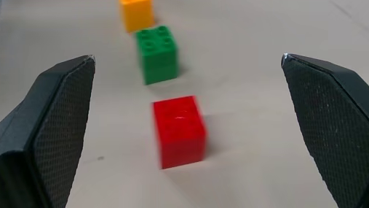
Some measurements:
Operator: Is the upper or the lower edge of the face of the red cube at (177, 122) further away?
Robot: upper
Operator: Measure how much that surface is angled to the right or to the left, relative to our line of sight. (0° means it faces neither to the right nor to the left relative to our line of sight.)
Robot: 3 degrees left
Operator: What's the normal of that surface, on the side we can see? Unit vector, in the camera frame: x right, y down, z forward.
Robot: (-0.03, -0.56, -0.83)
